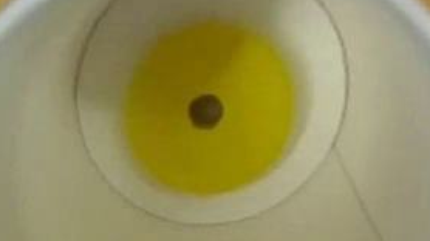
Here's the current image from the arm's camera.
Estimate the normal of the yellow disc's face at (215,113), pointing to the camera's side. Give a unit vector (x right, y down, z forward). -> [-0.09, 0.22, -0.97]
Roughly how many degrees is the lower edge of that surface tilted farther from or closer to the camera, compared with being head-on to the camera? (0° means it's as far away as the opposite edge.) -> farther by 12°
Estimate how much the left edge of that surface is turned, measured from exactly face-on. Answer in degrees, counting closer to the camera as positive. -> -5
